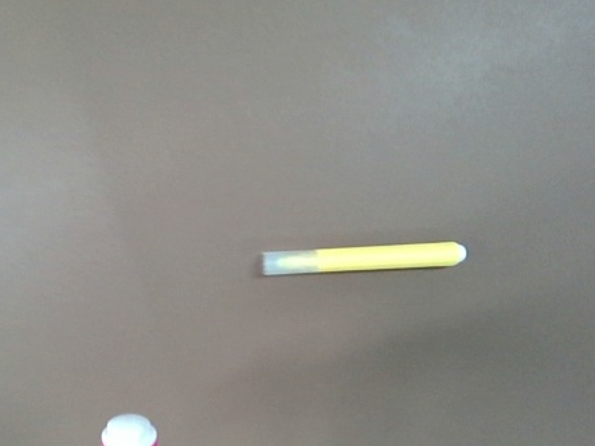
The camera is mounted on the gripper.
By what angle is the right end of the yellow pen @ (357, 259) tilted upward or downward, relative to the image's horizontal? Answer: 3 degrees up.
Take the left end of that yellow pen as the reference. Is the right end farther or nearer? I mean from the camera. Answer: Farther.
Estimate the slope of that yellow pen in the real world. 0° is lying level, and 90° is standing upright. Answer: 1 degree.
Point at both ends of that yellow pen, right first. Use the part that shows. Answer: (466, 253) and (259, 265)
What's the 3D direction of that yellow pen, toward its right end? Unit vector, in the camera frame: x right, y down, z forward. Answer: x=0.98, y=-0.04, z=0.18
